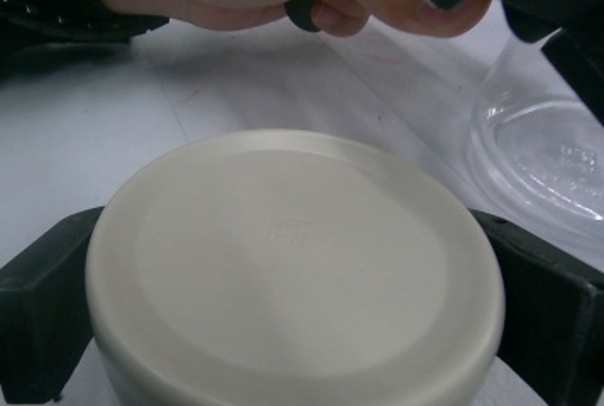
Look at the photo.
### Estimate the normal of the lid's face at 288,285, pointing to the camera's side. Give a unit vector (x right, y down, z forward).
(0.13, -0.71, -0.70)

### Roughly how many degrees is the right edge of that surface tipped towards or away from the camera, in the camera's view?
7 degrees away.

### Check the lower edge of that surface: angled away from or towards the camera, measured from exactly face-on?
Towards.

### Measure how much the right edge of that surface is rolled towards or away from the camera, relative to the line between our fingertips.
1 degree away.

